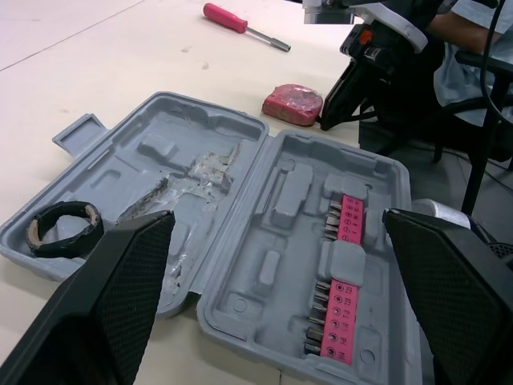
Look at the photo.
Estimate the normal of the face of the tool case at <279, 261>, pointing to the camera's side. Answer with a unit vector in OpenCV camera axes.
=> [0.15, -0.69, -0.71]
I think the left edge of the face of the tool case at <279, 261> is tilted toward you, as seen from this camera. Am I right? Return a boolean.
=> true
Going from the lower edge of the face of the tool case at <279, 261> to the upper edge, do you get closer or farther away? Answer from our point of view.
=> farther away
